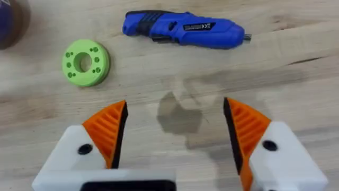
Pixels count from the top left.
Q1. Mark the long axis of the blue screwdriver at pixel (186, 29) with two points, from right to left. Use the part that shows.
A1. (251, 38) and (122, 21)

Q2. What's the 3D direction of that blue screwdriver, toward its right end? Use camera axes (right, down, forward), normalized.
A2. (0.95, 0.21, -0.22)

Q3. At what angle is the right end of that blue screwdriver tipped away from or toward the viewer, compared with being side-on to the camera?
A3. toward by 13 degrees

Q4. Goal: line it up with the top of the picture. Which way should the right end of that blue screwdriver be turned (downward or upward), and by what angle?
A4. turn it up by 8 degrees

